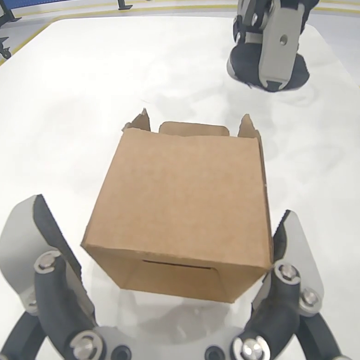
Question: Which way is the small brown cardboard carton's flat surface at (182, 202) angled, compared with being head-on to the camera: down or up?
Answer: Up.

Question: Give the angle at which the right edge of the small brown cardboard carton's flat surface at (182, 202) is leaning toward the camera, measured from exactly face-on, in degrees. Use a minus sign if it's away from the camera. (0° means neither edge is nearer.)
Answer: 0

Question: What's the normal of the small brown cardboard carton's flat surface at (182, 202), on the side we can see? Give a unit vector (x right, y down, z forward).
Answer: (-0.01, -0.67, -0.74)

